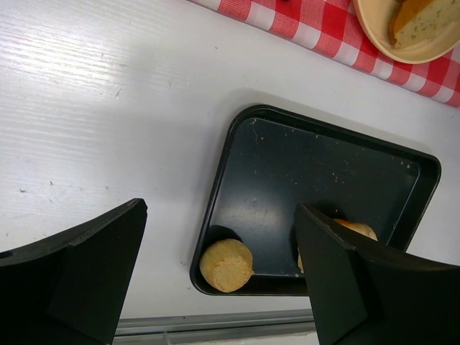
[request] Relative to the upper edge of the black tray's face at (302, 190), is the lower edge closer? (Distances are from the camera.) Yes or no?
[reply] no
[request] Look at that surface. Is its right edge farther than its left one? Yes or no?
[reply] yes
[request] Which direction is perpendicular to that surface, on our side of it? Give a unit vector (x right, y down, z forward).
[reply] [0.30, 0.32, -0.90]
